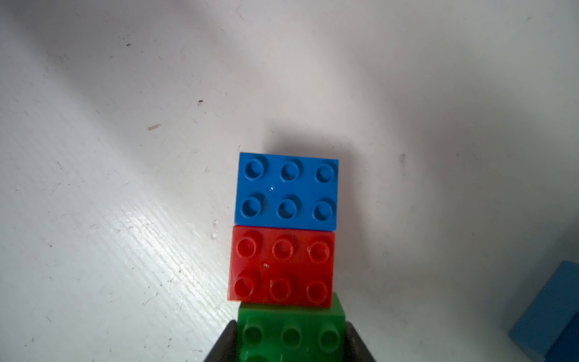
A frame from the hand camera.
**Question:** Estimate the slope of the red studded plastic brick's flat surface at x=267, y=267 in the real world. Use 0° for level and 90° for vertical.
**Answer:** 11 deg.

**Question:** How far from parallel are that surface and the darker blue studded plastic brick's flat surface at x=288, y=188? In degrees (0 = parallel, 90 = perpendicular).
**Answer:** 1 deg.

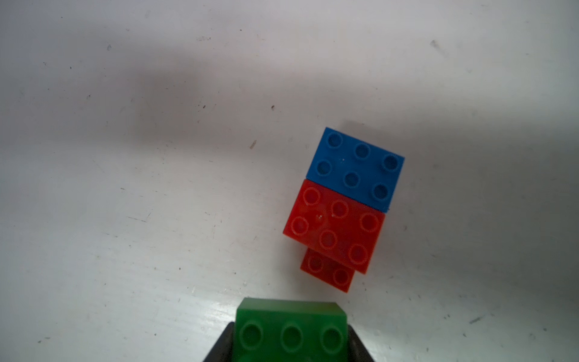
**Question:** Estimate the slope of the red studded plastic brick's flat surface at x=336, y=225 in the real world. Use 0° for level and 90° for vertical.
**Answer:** 3 deg.

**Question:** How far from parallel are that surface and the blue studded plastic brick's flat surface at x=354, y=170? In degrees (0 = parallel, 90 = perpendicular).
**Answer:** 1 deg.

